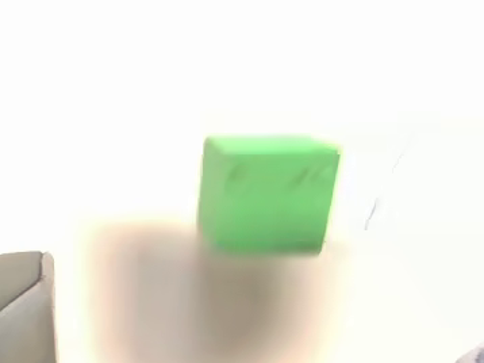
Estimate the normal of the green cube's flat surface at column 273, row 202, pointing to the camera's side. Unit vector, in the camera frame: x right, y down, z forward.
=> [0.22, 0.21, -0.95]
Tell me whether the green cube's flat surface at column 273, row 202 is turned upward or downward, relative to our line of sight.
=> down
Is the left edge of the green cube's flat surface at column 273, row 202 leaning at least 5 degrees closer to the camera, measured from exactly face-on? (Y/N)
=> Y
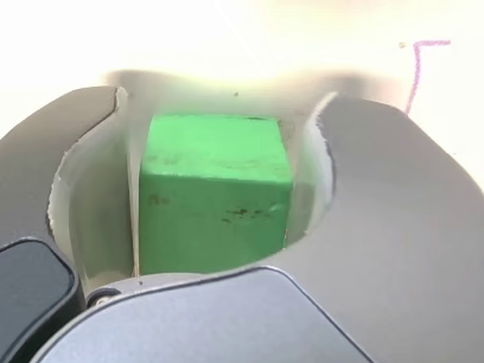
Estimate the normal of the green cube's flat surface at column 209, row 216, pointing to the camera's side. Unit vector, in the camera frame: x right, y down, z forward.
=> [0.04, 0.42, -0.91]
